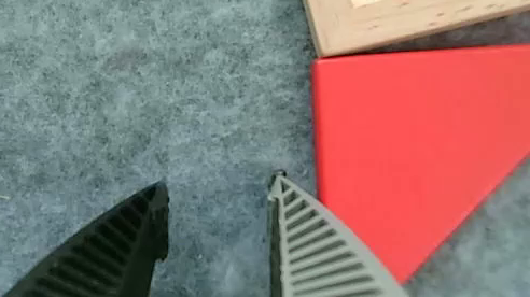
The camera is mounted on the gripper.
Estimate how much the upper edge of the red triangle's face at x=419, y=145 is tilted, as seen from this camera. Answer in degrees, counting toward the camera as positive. 0
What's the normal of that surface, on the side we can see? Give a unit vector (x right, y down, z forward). (-0.01, 0.01, -1.00)
